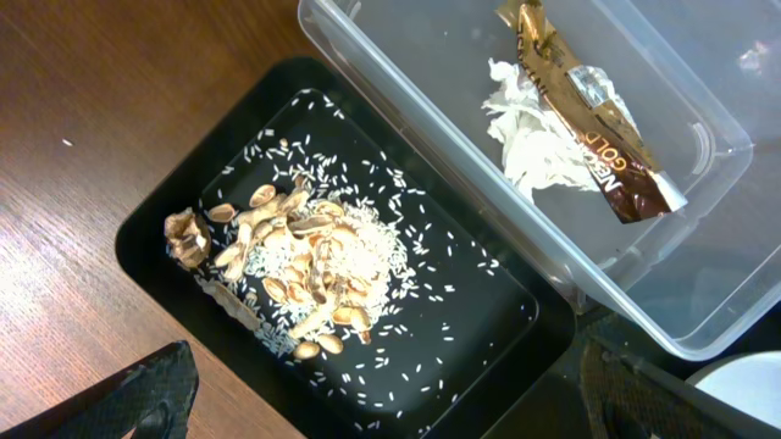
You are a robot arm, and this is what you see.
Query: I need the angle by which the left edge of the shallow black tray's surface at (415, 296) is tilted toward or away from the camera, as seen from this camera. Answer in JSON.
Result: {"direction": "toward", "degrees": 6}
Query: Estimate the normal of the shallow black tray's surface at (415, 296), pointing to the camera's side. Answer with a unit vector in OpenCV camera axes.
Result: (0.05, 0.01, -1.00)
